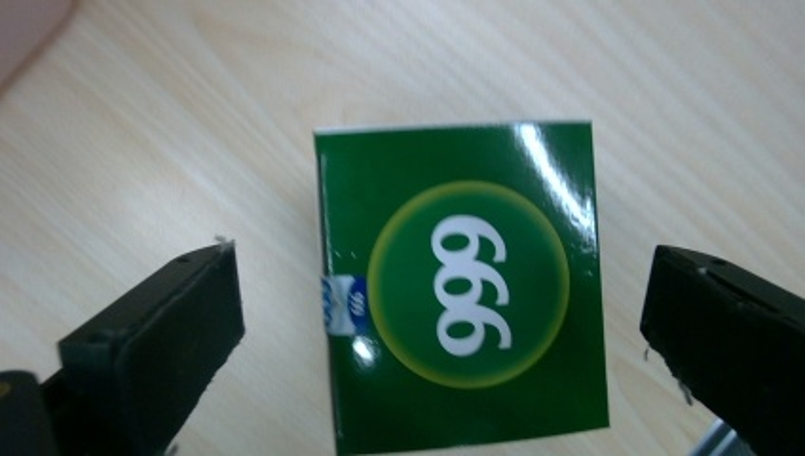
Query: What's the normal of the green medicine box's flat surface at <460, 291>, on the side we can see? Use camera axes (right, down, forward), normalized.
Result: (0.07, 0.01, -1.00)
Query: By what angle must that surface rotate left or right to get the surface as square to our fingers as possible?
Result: turn it left by 4 degrees
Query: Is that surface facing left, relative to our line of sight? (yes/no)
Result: no
